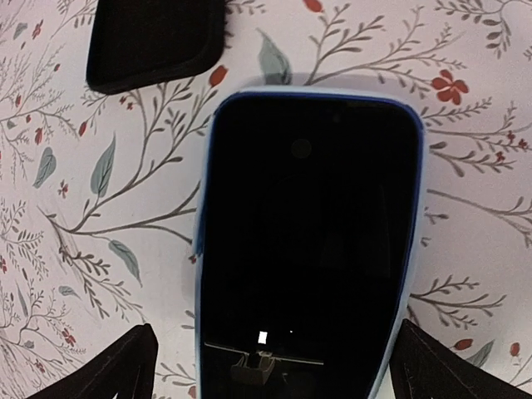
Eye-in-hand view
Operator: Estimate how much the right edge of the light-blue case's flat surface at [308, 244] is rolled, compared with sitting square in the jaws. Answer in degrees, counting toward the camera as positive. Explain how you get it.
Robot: Normal (right, down, forward): (-0.23, 0.05, -0.97)
Line between the fingertips: (1.00, -0.02, -0.01)
Result: 13
